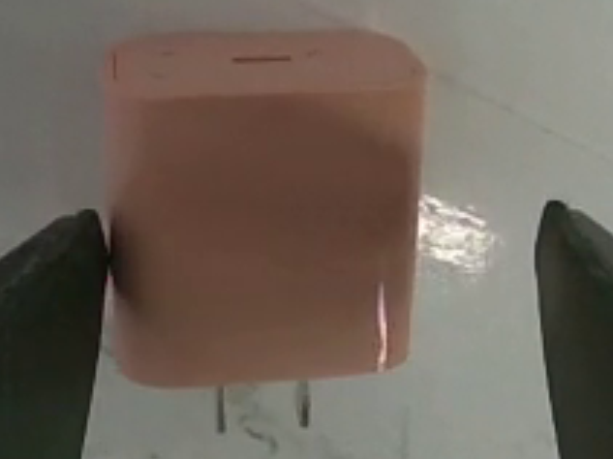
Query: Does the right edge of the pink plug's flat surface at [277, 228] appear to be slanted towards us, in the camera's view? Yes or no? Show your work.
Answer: Normal (right, down, forward): (0.15, 0.40, -0.90)
Result: No.
